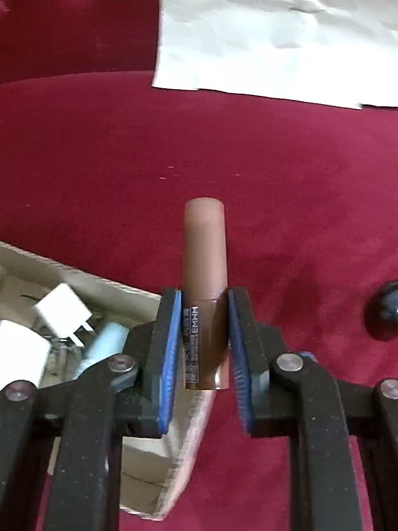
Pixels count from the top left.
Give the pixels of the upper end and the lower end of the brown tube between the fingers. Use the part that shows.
column 204, row 198 and column 205, row 389

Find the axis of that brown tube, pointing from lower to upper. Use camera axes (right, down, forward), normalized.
x=0.00, y=-0.95, z=0.32

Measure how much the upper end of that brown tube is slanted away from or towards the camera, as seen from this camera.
15° away from the camera

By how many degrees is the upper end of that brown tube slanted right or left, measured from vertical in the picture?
0°

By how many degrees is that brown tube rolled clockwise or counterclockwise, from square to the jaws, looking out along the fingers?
0°

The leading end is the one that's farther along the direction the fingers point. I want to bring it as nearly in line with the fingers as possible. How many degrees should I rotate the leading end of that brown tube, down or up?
turn it 47° down

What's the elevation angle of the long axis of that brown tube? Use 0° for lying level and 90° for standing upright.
6°

